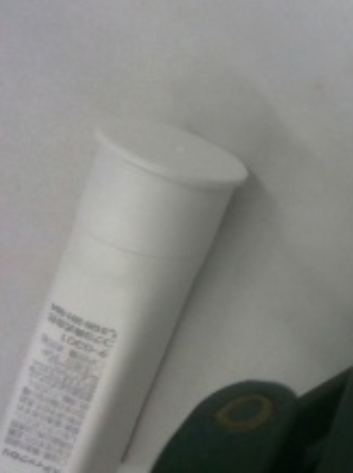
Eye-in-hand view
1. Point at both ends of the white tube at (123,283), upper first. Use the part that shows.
(181,130) and (49,472)
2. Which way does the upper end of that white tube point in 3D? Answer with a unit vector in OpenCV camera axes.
[0.28, -0.83, -0.48]
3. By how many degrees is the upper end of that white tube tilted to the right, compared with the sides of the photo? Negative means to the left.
21
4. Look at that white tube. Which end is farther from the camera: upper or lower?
lower
